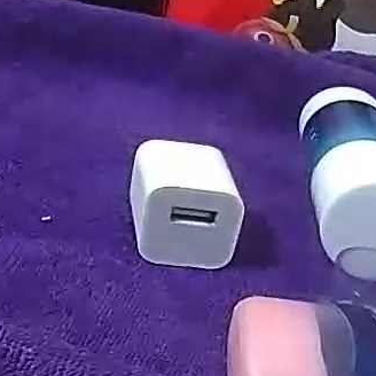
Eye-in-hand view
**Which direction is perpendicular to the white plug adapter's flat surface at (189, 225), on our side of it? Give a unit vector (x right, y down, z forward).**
[0.10, 0.40, -0.91]

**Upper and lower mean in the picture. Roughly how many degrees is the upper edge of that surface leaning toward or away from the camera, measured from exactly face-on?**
Toward the camera by 26 deg.

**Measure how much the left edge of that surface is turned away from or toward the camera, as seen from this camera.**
Toward the camera by 6 deg.

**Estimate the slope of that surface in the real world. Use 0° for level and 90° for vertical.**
82 deg.

